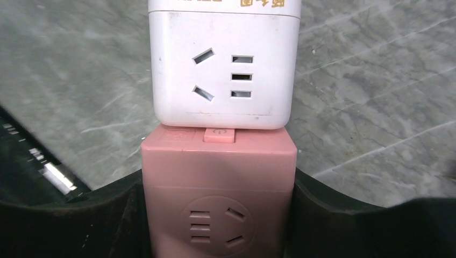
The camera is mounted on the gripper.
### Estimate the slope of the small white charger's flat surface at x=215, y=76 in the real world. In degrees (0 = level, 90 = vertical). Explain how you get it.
Normal (right, down, forward): x=0.01, y=0.27, z=-0.96
Up: x=-0.05, y=0.15, z=-0.99
Result: 8°

